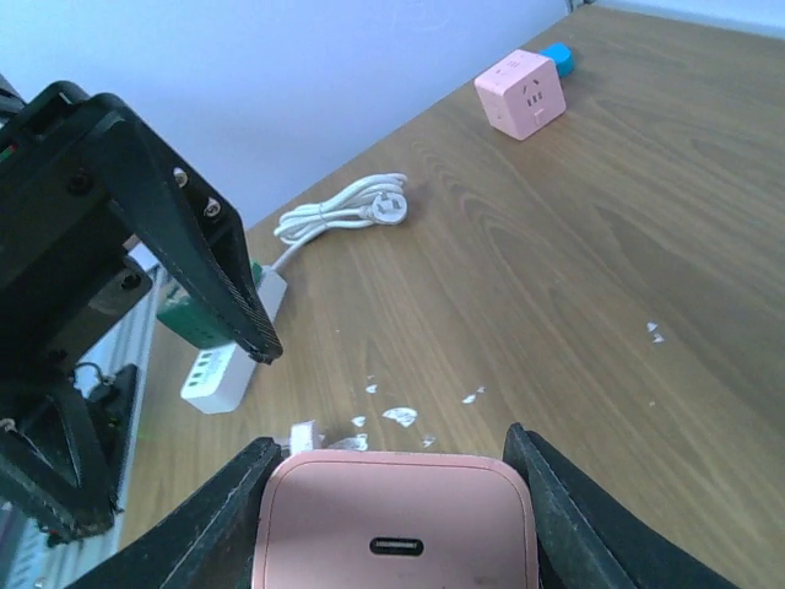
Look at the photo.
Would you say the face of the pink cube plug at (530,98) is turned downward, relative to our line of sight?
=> Yes
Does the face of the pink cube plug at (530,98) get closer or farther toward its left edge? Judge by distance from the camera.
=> Closer
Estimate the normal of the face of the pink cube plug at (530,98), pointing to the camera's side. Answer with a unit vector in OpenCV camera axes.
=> [0.33, 0.53, -0.78]
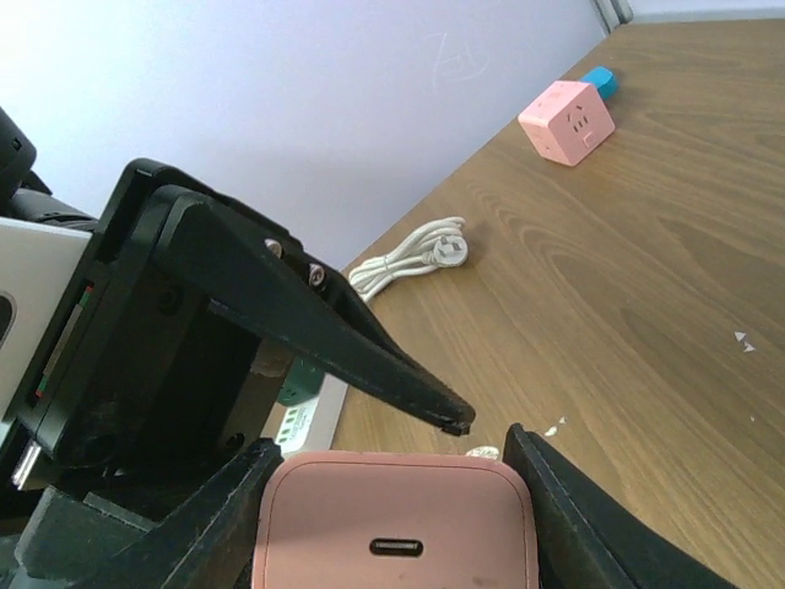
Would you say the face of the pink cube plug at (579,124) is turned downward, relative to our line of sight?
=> Yes
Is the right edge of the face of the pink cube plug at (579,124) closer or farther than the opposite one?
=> Farther
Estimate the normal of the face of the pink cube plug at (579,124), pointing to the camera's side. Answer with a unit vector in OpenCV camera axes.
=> [0.25, 0.43, -0.87]
